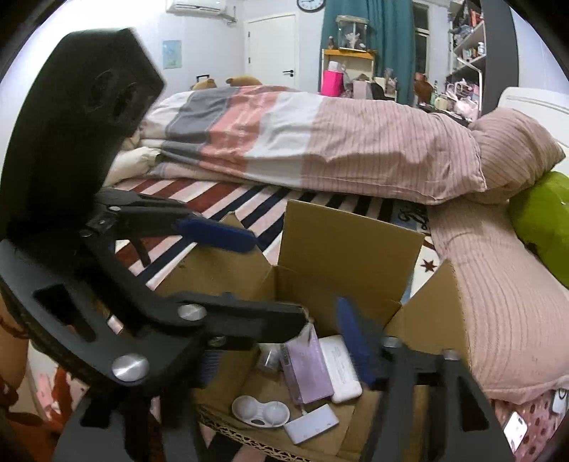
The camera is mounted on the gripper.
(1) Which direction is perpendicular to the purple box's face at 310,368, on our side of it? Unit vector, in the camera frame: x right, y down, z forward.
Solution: x=0.11, y=-0.75, z=-0.65
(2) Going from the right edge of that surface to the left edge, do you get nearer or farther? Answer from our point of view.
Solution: nearer
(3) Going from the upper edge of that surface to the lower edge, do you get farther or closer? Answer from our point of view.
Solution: closer
